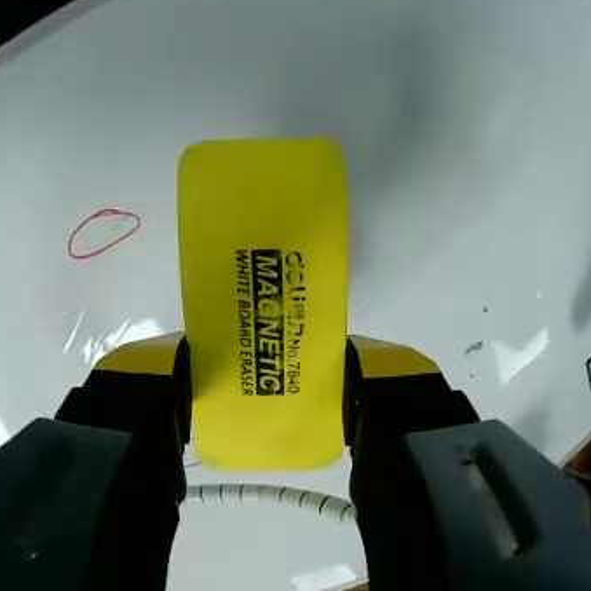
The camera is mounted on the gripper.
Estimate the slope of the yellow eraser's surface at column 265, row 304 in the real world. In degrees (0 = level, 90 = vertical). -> 6 degrees
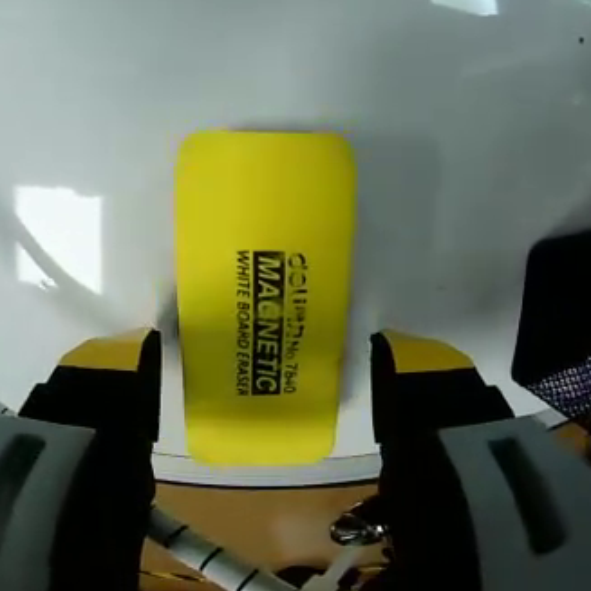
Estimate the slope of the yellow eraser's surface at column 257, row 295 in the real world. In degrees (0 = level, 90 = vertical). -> 1 degree
